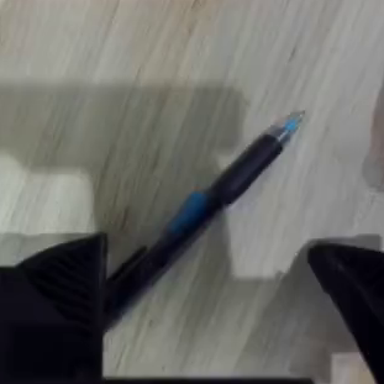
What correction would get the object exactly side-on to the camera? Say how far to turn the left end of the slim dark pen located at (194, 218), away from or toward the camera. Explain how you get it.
Ends: left (95, 315); right (302, 112)
Axis, right to left (right, down, forward): x=-0.70, y=0.70, z=-0.12
Result: turn it away from the camera by 5°
